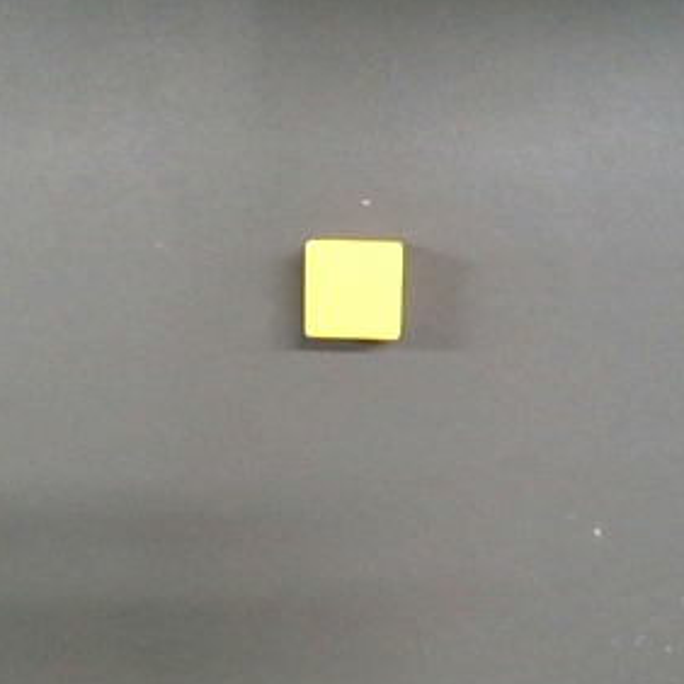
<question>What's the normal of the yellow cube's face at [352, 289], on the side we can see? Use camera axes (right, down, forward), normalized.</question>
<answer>[-0.03, 0.05, -1.00]</answer>
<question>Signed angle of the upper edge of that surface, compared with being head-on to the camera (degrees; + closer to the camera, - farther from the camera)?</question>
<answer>0</answer>
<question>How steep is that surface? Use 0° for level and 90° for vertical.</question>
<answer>3 degrees</answer>
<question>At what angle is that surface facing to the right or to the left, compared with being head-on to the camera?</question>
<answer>to the left by 1 degree</answer>
